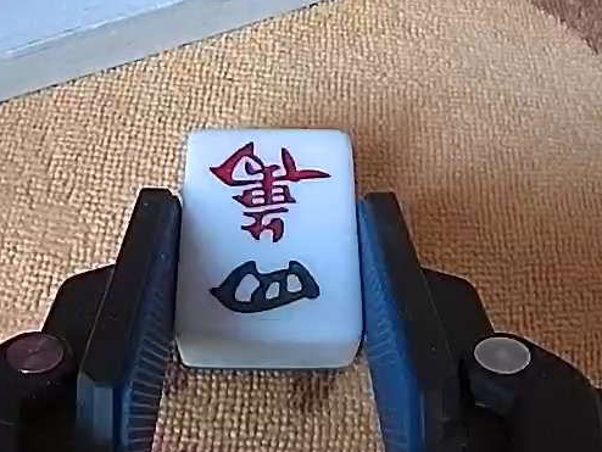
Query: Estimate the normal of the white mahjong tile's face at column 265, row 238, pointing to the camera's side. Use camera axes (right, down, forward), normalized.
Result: x=0.06, y=-0.44, z=-0.89
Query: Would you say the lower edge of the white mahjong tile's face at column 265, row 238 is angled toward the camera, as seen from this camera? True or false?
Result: true
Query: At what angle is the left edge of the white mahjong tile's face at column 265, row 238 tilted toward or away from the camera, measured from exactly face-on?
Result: 2 degrees toward
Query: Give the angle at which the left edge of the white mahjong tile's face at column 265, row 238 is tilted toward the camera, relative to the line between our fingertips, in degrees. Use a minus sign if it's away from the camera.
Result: 0
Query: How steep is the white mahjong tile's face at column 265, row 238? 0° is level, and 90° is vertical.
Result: 3 degrees
